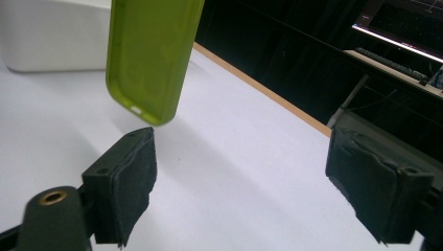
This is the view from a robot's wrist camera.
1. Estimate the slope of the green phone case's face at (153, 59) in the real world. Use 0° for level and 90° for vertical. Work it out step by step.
Normal (right, down, forward): [-0.49, 0.30, -0.82]
Up: [0.33, -0.77, -0.54]
Result: 87°.
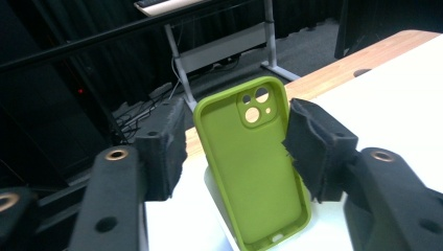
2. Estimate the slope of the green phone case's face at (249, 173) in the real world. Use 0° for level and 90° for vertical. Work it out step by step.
Normal (right, down, forward): [0.31, 0.21, -0.93]
Up: [-0.21, -0.78, -0.59]
Result: 71°.
